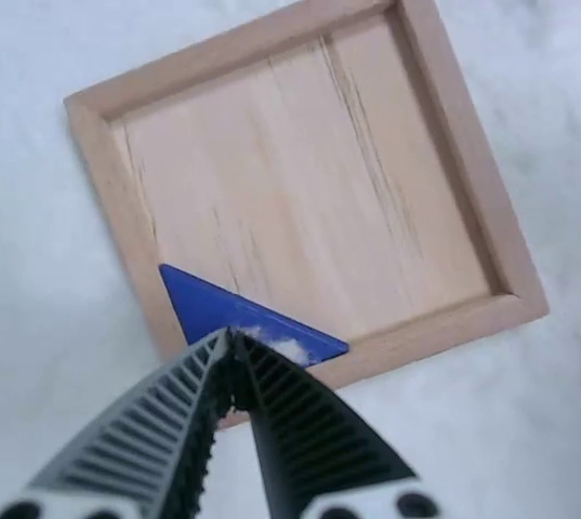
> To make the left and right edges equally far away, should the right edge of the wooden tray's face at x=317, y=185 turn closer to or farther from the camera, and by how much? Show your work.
Normal (right, down, forward): x=0.01, y=0.08, z=-1.00
Result: turn it closer to the camera by 4 degrees
